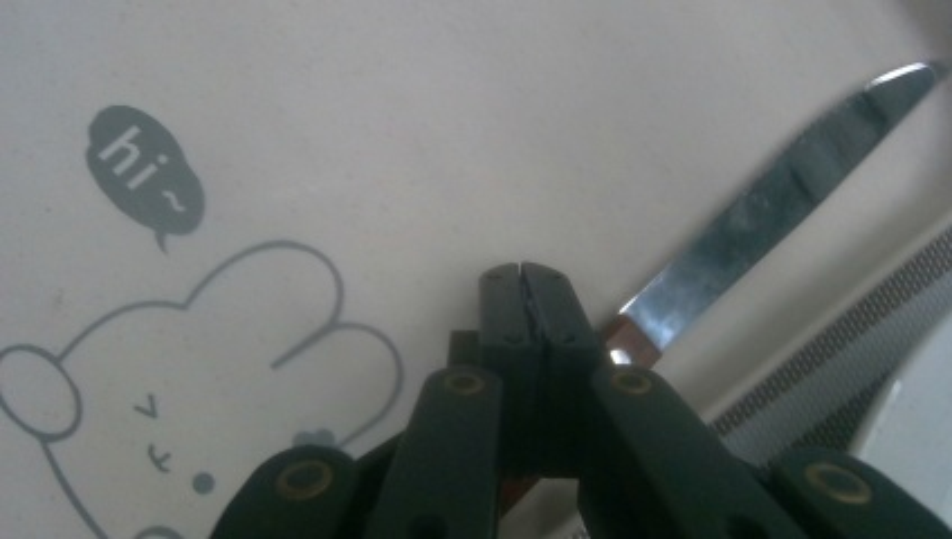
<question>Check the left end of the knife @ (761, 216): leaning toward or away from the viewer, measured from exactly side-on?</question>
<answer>toward the viewer</answer>
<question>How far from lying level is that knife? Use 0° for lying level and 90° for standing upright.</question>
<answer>1°</answer>
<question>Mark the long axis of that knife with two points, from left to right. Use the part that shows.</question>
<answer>(640, 330) and (928, 62)</answer>
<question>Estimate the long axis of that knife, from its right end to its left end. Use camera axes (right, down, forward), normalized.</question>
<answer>(-0.75, 0.66, -0.08)</answer>
